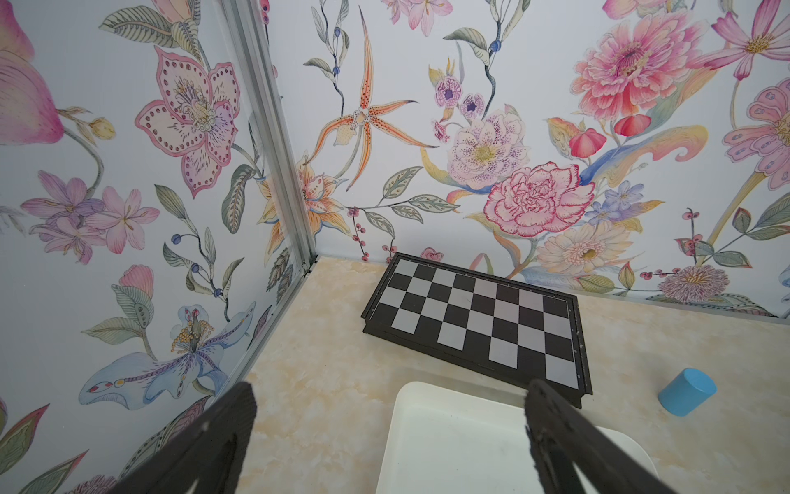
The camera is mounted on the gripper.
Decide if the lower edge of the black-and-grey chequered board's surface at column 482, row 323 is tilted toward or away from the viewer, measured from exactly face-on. toward
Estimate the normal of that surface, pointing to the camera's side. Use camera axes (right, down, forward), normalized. [-0.02, -0.78, -0.63]
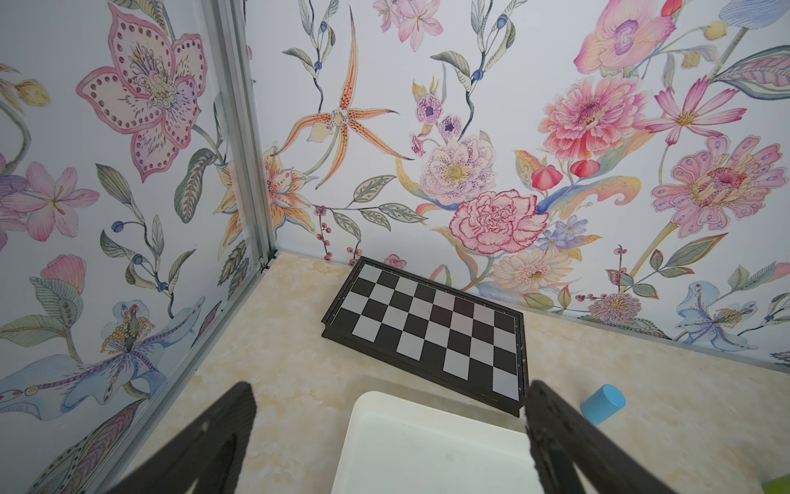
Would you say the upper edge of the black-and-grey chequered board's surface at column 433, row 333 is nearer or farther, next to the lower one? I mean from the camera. farther
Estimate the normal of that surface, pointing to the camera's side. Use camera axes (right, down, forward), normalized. [0.15, -0.76, -0.63]
